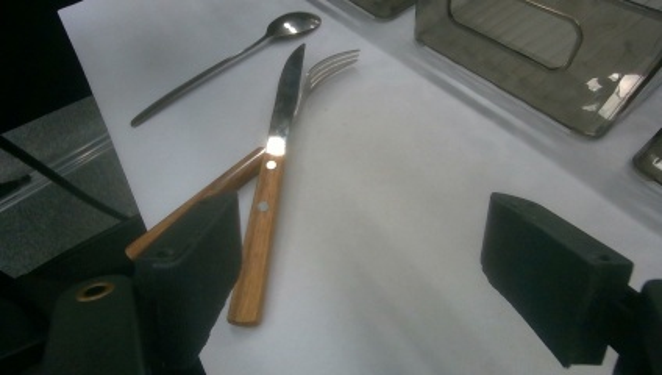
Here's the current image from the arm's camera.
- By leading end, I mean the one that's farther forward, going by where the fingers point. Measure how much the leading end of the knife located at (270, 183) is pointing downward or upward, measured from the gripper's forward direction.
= 42° upward
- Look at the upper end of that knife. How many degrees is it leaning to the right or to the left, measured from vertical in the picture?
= 11° to the right
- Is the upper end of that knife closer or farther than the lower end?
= farther
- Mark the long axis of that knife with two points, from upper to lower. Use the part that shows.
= (298, 43) and (241, 325)
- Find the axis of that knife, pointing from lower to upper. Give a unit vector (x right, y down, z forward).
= [0.08, -0.86, 0.51]
